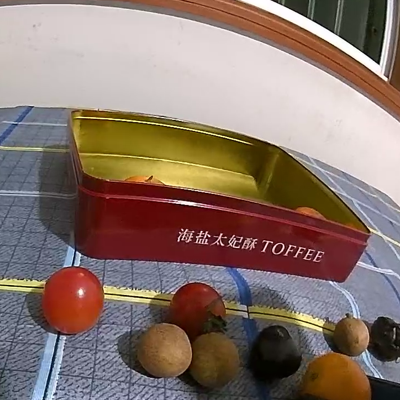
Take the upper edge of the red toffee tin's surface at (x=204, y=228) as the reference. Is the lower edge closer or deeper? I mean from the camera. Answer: Deeper.
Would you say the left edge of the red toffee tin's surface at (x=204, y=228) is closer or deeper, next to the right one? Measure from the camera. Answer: Closer.
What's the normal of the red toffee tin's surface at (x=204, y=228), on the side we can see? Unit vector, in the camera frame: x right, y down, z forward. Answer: (0.33, 0.45, -0.83)
